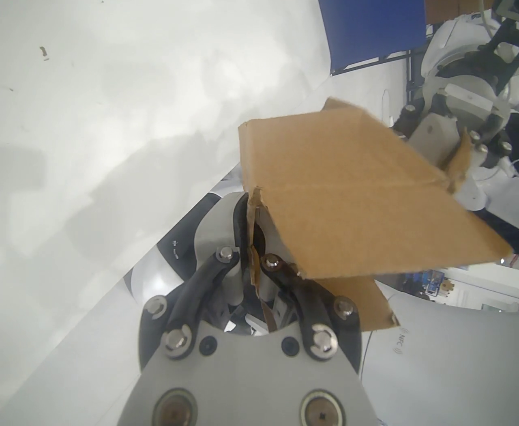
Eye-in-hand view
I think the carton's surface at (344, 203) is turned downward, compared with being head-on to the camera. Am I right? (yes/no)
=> No
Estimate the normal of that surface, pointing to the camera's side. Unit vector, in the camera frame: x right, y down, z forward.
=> x=-0.03, y=-0.53, z=-0.85
